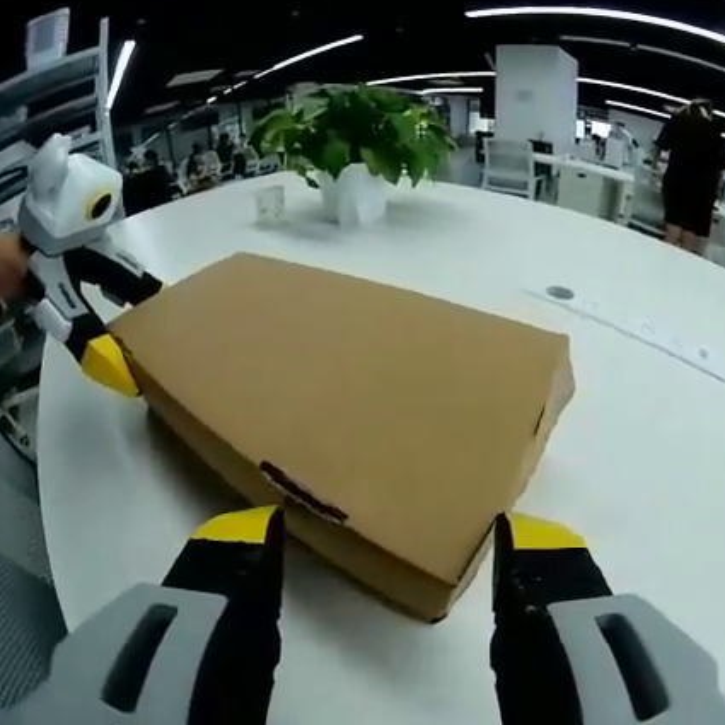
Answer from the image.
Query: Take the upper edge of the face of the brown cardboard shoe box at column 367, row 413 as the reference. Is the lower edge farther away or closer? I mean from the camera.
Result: closer
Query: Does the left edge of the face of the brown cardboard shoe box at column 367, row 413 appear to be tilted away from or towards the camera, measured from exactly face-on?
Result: away
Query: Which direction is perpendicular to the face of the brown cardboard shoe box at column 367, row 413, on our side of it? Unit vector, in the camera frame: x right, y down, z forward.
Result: (-0.12, -0.78, -0.61)
